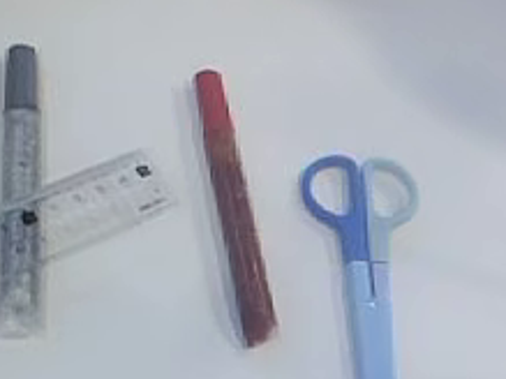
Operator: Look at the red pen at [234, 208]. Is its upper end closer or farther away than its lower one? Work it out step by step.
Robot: Ends: upper [205, 70]; lower [262, 344]
Axis, lower to upper (right, down, forward): (-0.18, -0.84, 0.51)
Result: Farther away.
